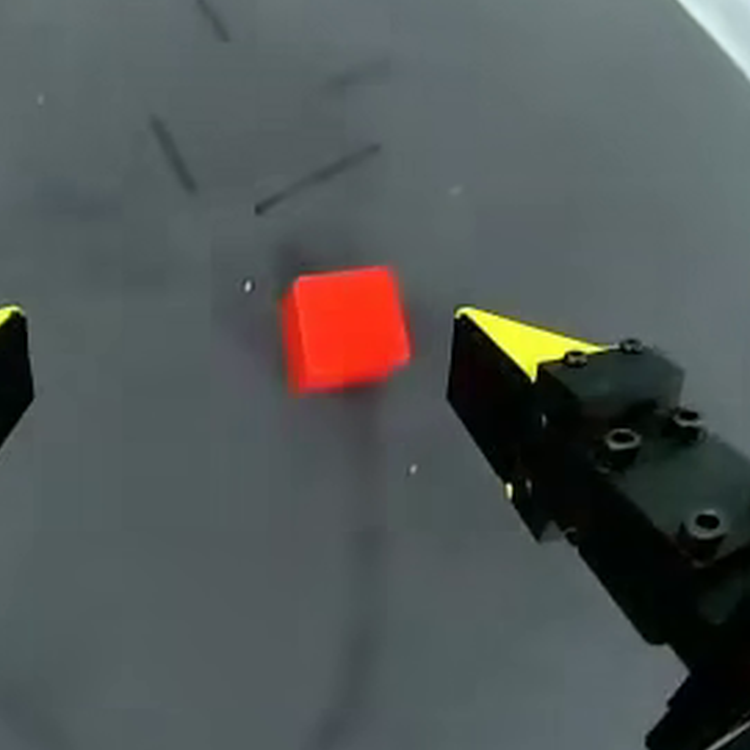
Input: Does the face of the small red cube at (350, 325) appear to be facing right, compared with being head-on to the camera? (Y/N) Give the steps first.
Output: Normal (right, down, forward): [0.25, -0.12, -0.96]
Result: Y
